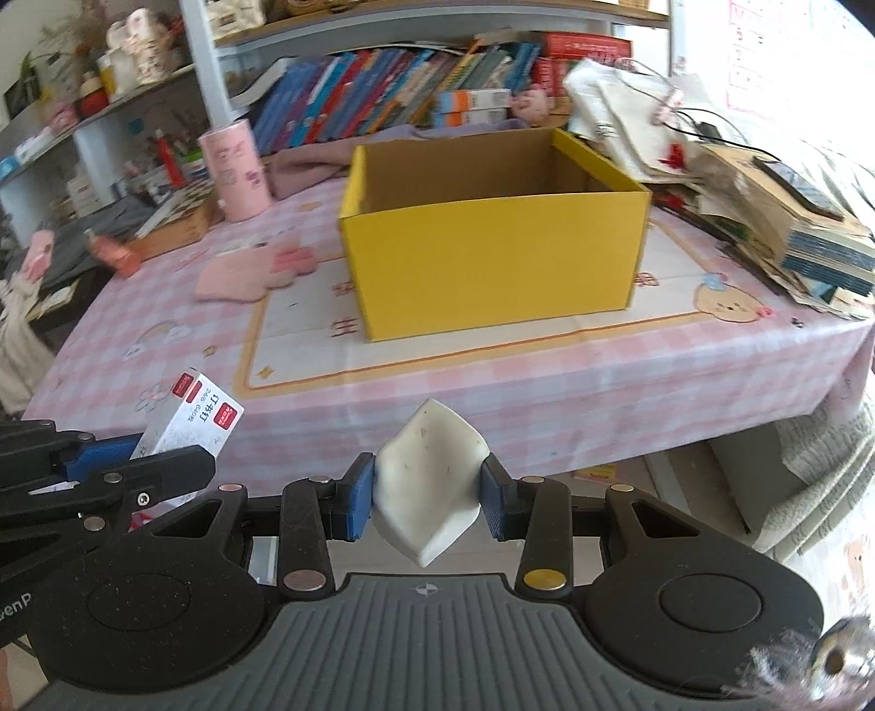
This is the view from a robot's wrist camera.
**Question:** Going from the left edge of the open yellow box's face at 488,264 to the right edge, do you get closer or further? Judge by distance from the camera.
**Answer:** further

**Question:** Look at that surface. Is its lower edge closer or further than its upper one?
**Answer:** further

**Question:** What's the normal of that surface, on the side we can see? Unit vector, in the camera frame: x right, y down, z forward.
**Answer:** x=0.11, y=0.70, z=-0.71

